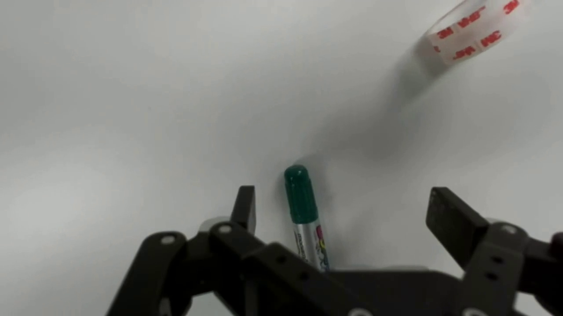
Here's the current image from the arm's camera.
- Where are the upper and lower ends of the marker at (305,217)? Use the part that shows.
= (294,165) and (316,272)
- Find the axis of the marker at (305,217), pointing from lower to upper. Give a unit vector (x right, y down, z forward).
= x=-0.20, y=-0.96, z=-0.18
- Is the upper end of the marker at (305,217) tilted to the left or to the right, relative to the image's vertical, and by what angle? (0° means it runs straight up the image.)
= 11° left
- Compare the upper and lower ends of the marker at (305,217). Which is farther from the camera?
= Lower
